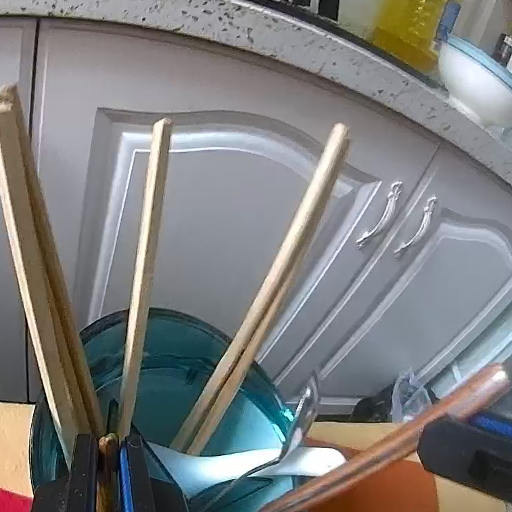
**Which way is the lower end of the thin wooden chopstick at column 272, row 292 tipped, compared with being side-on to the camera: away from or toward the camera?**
away

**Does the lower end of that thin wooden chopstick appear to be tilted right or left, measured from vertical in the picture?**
left

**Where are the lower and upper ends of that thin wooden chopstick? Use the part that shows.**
column 182, row 453 and column 345, row 125

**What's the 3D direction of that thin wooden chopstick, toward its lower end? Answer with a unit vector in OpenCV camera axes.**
(-0.41, 0.88, 0.24)

